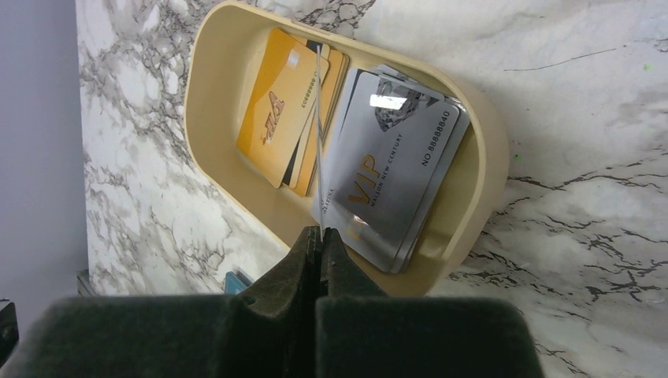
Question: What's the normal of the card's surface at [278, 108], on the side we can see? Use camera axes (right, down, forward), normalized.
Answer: x=-0.64, y=0.11, z=-0.76

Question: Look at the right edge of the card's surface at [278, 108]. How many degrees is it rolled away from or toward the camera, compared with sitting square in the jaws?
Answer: Toward the camera by 39°.

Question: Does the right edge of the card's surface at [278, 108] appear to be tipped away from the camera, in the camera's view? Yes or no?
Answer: No.

